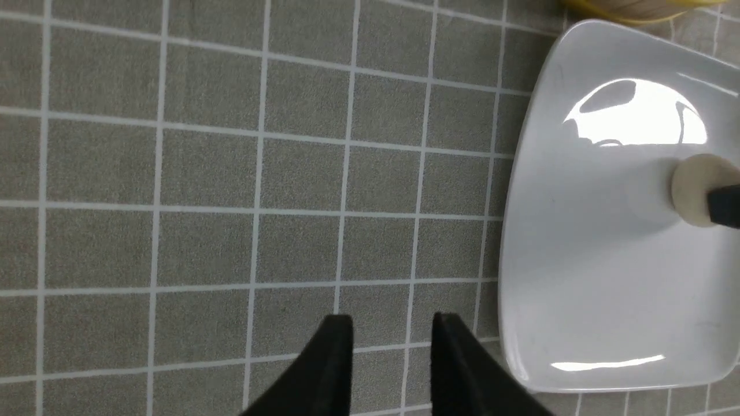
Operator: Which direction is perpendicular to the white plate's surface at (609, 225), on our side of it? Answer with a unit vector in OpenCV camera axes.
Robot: x=0.42, y=0.09, z=-0.91
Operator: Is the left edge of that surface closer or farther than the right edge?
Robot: closer
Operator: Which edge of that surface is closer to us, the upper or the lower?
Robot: the upper edge
